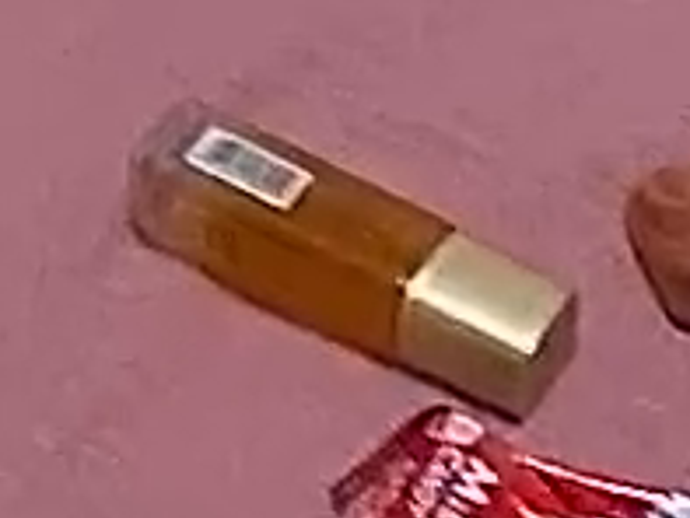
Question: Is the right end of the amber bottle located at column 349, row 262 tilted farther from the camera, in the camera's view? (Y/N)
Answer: N

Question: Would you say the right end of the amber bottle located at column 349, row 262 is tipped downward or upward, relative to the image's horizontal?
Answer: down

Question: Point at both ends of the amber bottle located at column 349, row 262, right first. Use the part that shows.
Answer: column 560, row 369 and column 140, row 154

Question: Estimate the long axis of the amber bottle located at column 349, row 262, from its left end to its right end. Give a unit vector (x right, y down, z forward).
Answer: [0.83, 0.42, -0.37]

